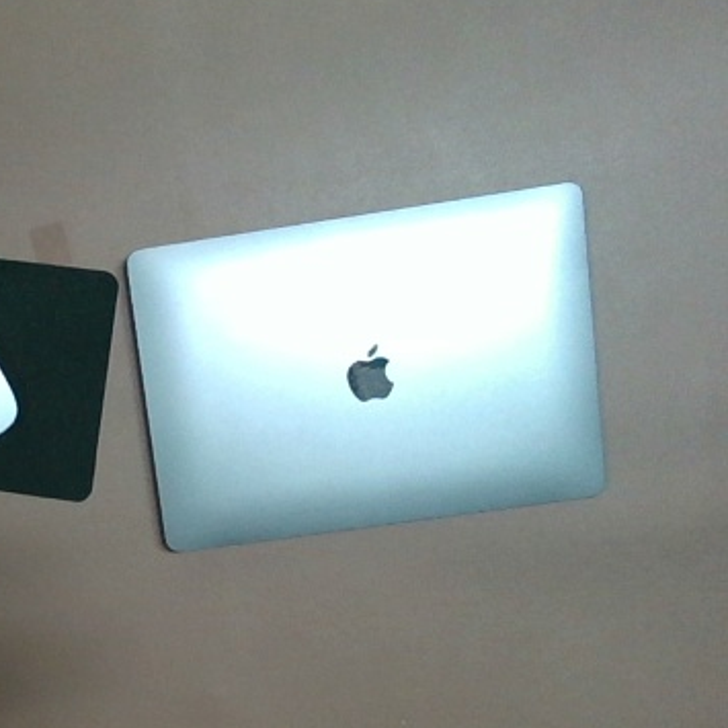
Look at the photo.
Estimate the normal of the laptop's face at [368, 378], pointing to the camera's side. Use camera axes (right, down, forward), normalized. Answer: x=0.28, y=-0.02, z=-0.96
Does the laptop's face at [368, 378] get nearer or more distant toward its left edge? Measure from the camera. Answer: nearer
